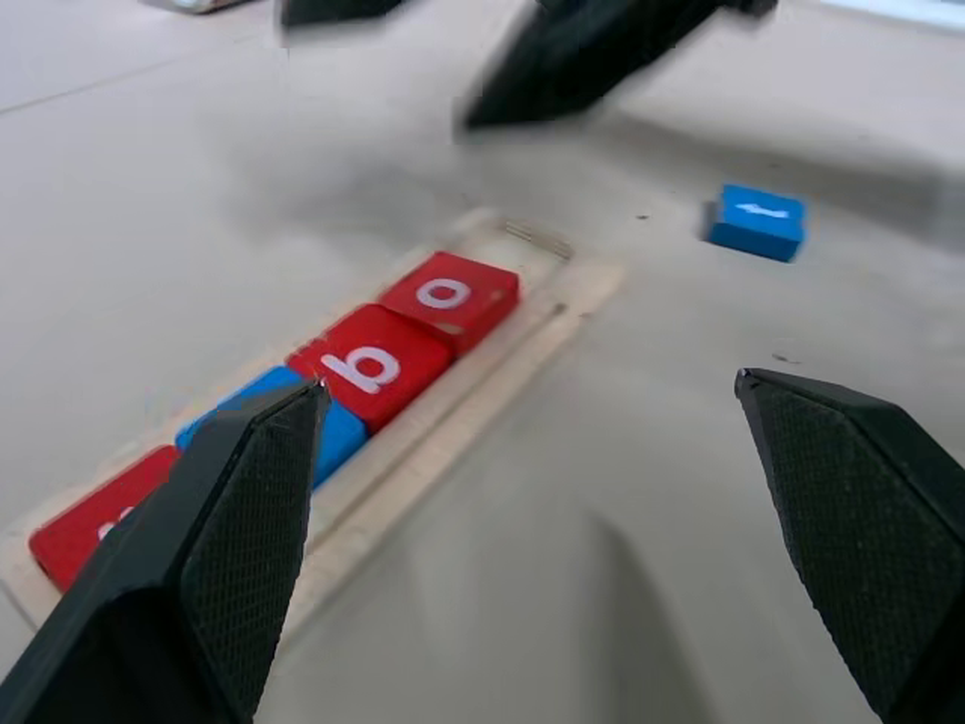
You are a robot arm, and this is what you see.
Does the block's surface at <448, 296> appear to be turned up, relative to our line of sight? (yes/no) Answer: Yes.
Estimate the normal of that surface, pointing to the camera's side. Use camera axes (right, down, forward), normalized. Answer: [0.03, -0.71, -0.70]
